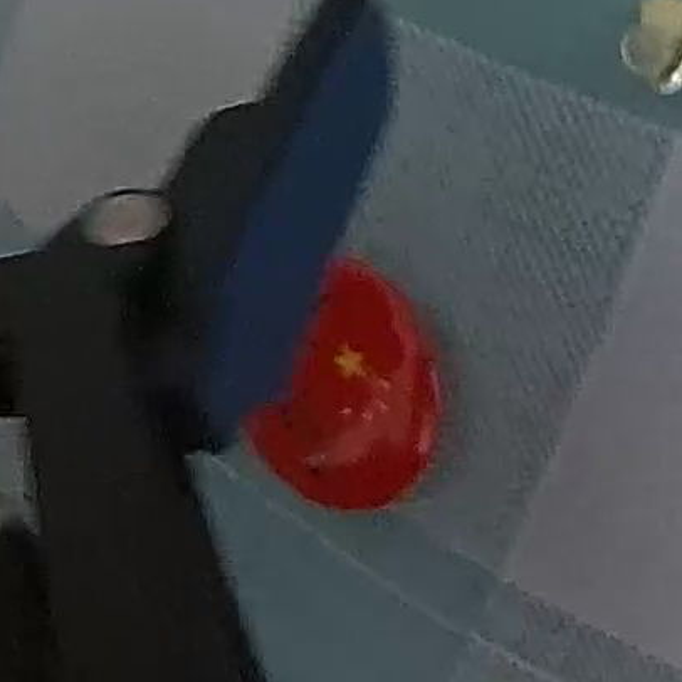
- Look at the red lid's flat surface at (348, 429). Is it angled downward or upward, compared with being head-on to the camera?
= down
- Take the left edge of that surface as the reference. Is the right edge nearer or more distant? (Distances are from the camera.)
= nearer
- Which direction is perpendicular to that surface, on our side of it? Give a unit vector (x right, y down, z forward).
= (-0.60, 0.17, -0.78)
